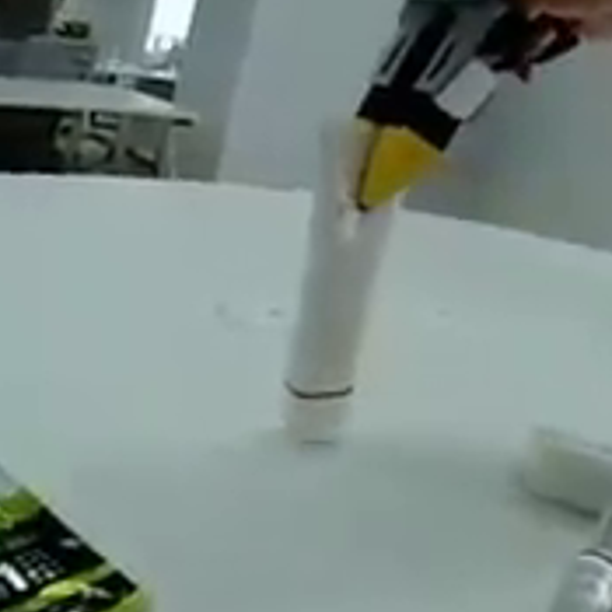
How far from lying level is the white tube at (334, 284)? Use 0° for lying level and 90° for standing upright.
83 degrees.
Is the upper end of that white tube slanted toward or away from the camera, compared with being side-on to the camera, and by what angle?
15 degrees toward the camera.
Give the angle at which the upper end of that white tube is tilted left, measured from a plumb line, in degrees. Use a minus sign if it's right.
7
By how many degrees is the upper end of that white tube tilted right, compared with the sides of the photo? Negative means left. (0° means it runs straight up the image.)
7
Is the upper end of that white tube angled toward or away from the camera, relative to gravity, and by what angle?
1 degree away from the camera.
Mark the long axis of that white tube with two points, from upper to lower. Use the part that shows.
(355, 126) and (314, 443)
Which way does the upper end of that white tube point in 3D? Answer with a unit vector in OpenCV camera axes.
[0.11, -0.95, -0.29]
